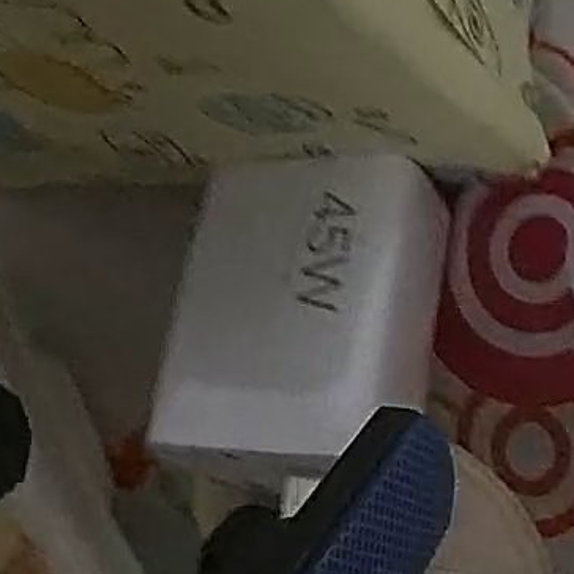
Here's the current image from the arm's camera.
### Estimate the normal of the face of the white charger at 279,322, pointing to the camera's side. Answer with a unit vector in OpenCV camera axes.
[-0.51, -0.41, -0.75]

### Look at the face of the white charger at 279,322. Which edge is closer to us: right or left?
the right edge

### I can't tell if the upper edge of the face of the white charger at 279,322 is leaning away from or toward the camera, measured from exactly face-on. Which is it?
away from the camera

